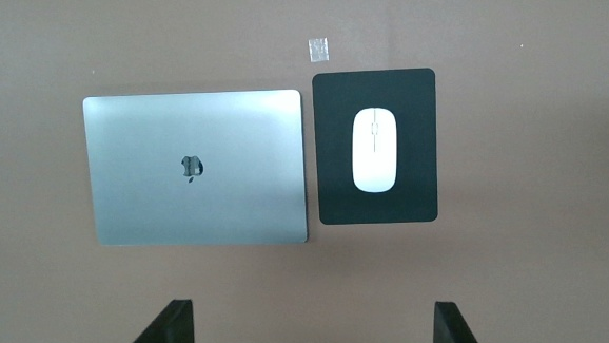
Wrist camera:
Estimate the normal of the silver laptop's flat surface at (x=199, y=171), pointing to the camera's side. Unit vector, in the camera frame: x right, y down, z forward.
(-0.15, 0.18, -0.97)
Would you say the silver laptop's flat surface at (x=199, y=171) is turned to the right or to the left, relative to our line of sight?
to the left
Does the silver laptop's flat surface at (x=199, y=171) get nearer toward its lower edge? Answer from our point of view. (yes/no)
no
